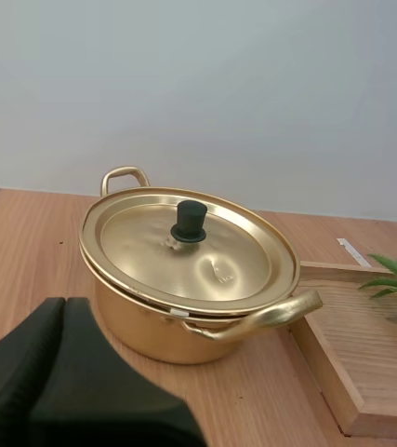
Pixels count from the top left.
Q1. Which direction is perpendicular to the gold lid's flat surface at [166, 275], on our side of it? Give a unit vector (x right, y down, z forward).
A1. [0.22, -0.83, -0.50]

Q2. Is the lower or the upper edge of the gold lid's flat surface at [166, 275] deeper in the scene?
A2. the upper edge

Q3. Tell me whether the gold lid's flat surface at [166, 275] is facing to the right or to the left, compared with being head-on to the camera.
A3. to the right

